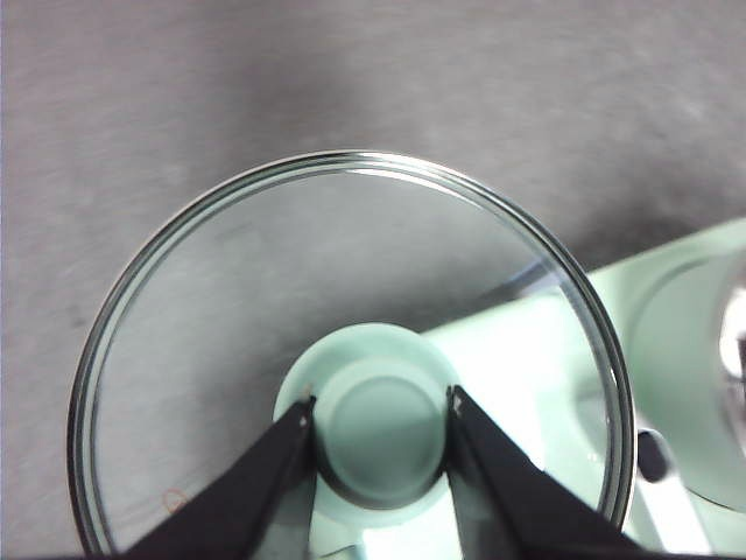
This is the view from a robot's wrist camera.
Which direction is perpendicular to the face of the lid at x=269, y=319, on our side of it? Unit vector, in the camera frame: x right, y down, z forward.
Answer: (0.06, -0.20, -0.98)
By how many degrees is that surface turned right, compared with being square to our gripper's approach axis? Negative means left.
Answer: 5
